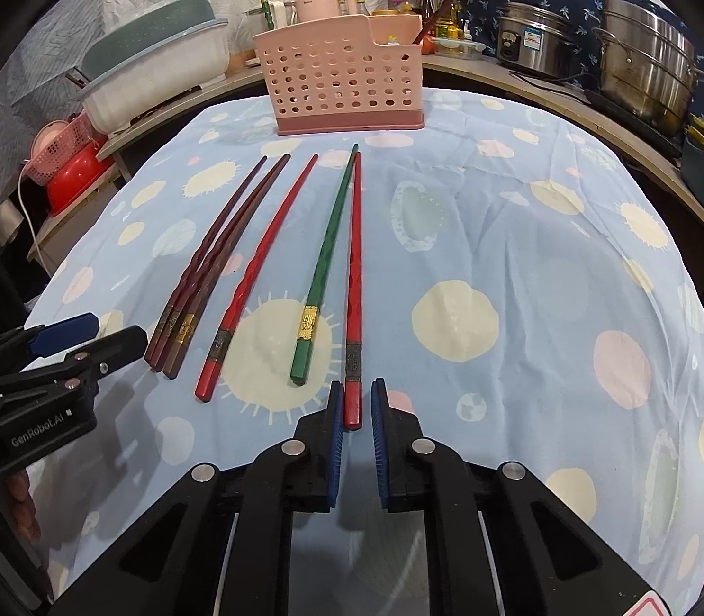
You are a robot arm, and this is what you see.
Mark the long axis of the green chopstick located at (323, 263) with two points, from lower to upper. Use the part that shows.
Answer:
(295, 385) and (356, 144)
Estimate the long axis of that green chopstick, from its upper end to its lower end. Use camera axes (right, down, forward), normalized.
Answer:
[-0.12, 0.81, -0.57]
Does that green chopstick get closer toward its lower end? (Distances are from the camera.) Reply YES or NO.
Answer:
YES
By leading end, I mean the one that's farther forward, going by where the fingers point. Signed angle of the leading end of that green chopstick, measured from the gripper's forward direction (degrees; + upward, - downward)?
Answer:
42
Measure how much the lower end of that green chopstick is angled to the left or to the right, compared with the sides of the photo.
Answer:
Left by 14 deg
